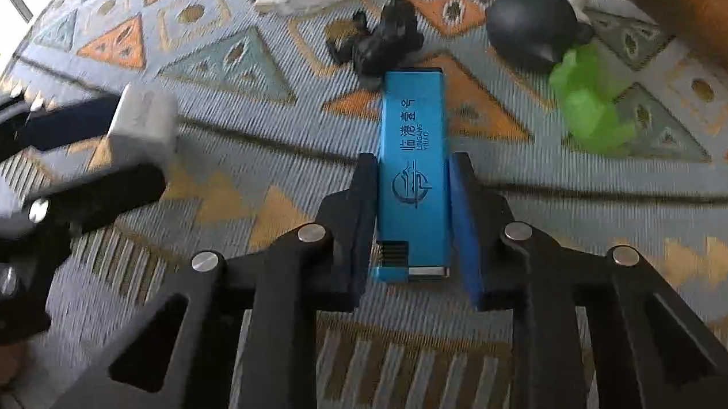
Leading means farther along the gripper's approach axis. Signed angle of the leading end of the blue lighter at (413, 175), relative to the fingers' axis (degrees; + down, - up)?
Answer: -38
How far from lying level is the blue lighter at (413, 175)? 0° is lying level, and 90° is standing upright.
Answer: 1 degree
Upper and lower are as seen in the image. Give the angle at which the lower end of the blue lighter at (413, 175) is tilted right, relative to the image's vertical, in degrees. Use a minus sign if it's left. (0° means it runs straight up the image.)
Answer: -1
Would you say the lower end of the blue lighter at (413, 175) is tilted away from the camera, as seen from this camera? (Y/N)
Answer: N
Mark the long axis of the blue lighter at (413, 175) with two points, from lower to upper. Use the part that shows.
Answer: (411, 281) and (415, 68)
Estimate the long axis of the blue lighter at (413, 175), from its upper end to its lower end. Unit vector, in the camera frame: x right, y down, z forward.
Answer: (-0.08, 0.96, -0.27)
